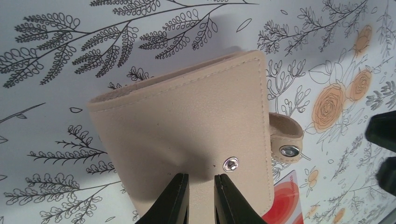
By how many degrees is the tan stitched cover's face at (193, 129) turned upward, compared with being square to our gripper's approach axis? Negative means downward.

3

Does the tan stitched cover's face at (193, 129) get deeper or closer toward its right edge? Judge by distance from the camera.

deeper

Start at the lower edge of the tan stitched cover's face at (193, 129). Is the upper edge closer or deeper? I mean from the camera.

closer

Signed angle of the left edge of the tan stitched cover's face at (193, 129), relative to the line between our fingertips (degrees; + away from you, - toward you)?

-22

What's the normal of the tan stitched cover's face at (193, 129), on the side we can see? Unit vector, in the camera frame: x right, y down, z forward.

x=0.36, y=0.34, z=-0.87

